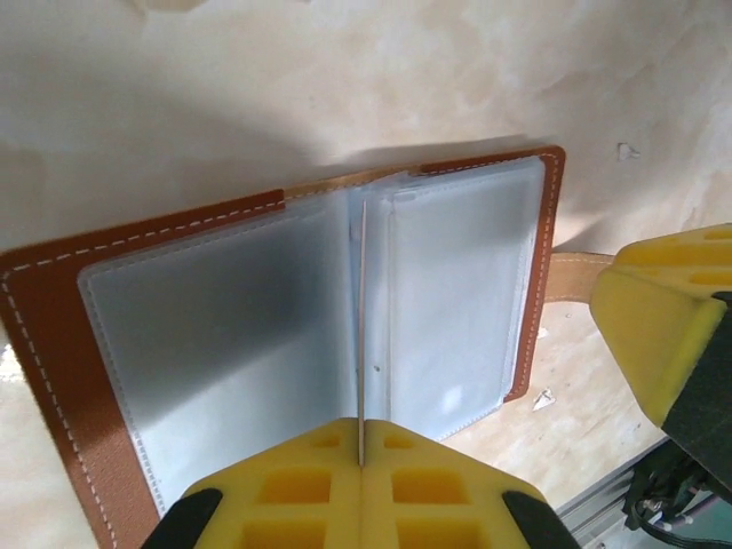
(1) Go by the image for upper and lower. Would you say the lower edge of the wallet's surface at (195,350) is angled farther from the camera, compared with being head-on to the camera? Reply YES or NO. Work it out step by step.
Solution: Normal (right, down, forward): (0.51, 0.31, -0.80)
Result: YES
